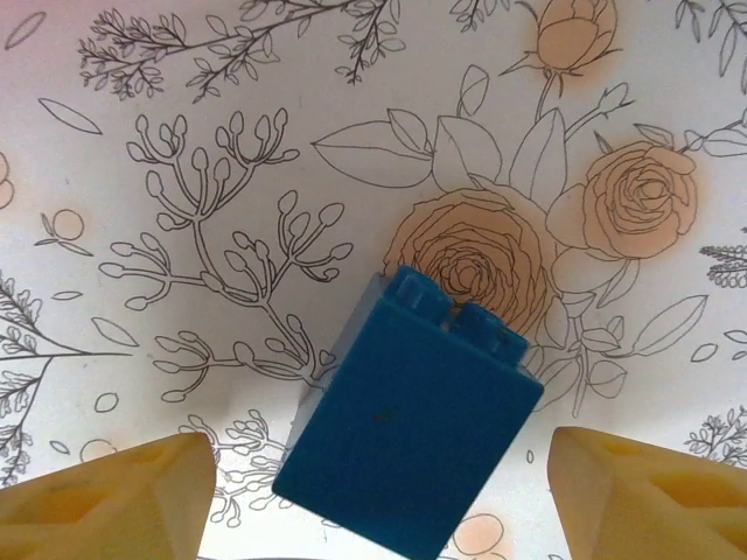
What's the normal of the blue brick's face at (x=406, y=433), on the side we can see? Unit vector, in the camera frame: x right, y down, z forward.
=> [0.02, 0.15, -0.99]
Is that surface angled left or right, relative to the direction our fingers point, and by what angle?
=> Right by 2°.
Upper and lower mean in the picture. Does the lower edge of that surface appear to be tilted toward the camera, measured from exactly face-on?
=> Nope.
